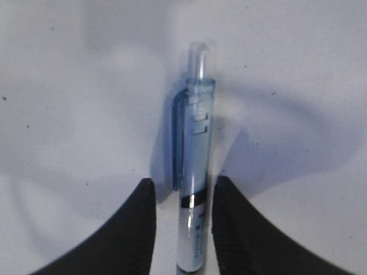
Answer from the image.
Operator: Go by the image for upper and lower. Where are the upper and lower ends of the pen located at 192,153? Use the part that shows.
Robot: 198,43 and 186,273
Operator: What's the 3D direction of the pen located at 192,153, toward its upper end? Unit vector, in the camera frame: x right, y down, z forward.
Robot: [0.04, -0.94, -0.33]
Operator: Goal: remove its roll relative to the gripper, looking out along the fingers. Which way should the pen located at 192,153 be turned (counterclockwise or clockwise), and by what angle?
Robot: turn it 2 degrees counterclockwise
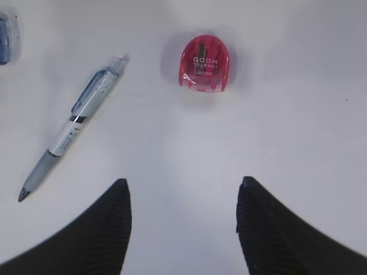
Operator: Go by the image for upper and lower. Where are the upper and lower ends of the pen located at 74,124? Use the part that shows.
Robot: 121,55 and 20,202
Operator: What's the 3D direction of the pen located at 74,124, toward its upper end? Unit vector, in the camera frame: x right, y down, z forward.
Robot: [0.59, -0.79, -0.17]
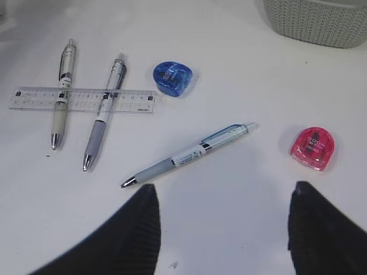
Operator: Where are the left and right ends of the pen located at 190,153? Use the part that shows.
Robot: 121,188 and 255,121
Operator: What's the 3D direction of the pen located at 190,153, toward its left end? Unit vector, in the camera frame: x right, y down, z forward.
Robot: [-0.90, 0.44, -0.06]
